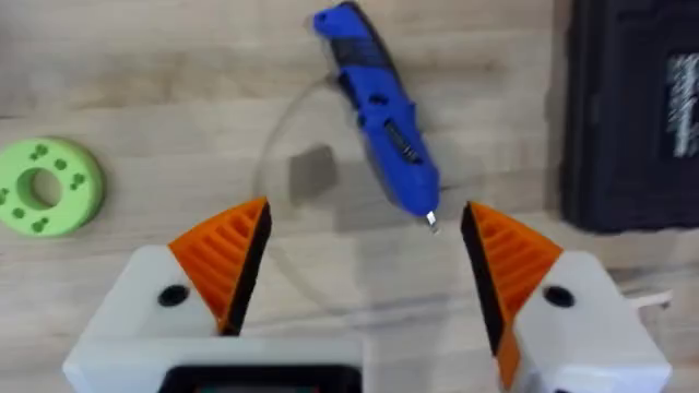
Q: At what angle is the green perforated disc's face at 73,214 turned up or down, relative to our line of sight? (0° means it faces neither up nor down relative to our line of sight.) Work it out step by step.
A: Normal (right, down, forward): (0.09, 0.15, -0.98)
Result: down by 12°
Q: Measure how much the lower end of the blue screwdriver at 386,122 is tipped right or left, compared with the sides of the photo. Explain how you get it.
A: Ends: lower 430,232; upper 340,2
Result: right by 21°
